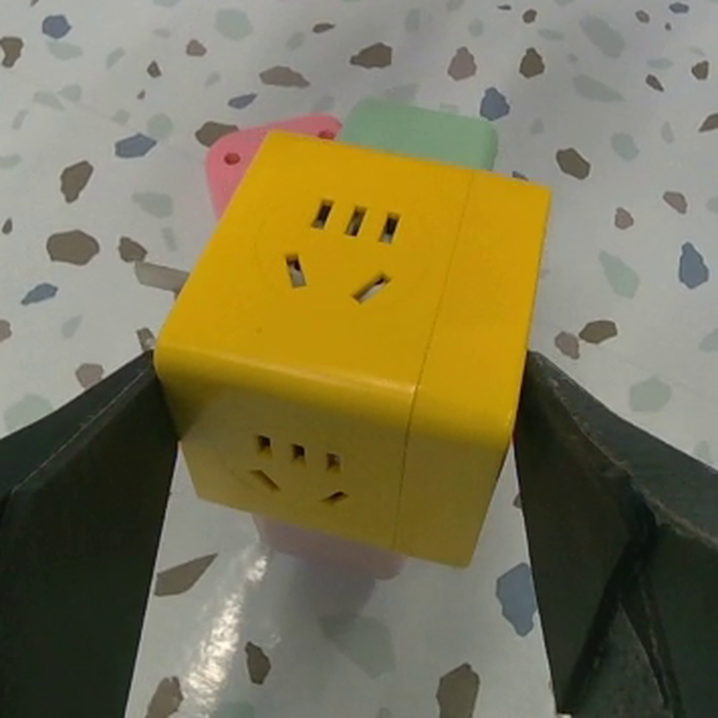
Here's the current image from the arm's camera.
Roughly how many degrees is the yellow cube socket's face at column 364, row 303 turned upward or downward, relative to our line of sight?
36° upward
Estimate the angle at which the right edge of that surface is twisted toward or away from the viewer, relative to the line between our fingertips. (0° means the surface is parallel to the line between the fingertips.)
1° away from the viewer
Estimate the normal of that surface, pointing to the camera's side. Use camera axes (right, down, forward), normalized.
x=0.00, y=-0.53, z=-0.85
